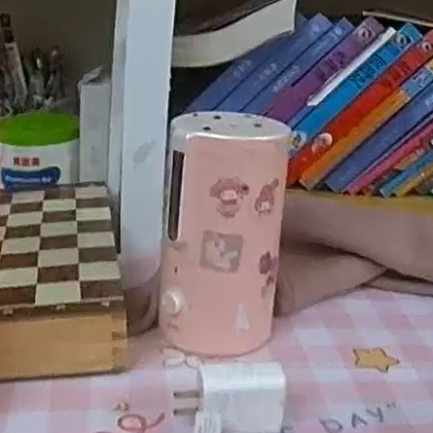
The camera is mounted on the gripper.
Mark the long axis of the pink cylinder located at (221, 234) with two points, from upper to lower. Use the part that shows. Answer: (234, 112) and (210, 356)
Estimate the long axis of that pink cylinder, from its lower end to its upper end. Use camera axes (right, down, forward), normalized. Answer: x=0.08, y=-0.94, z=-0.33
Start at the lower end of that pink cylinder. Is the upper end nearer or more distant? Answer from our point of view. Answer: nearer
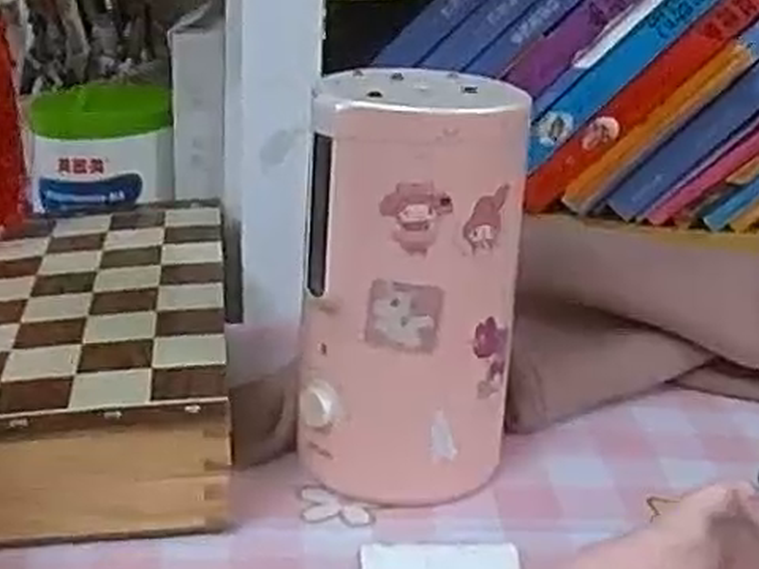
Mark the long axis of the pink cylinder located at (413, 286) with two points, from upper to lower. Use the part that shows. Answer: (428, 70) and (399, 504)
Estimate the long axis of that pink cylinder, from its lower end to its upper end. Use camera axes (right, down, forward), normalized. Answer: x=0.04, y=-0.94, z=-0.34
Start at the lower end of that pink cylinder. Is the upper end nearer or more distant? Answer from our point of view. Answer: nearer
